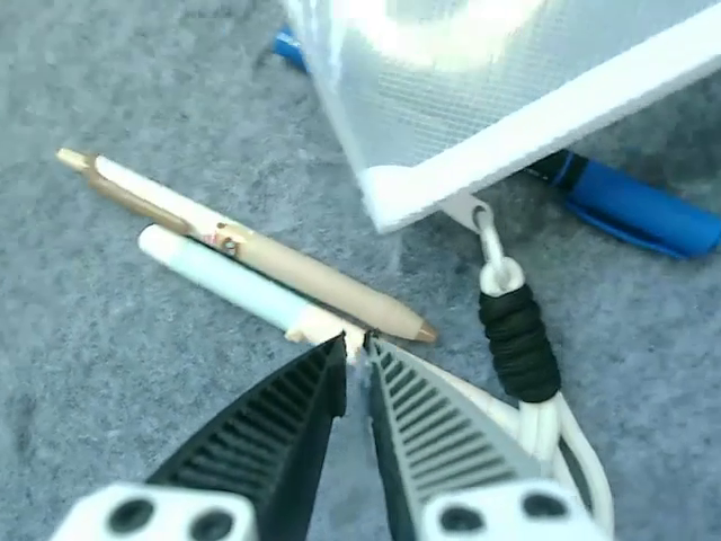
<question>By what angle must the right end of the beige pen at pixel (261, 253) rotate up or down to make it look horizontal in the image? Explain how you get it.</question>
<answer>Ends: right (435, 339); left (58, 152)
Result: turn it 26° up</answer>
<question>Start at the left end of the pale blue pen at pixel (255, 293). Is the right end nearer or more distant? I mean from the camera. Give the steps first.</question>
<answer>Ends: right (360, 349); left (141, 233)
Axis, left to right (right, down, forward): [0.88, 0.44, -0.18]
Result: nearer</answer>
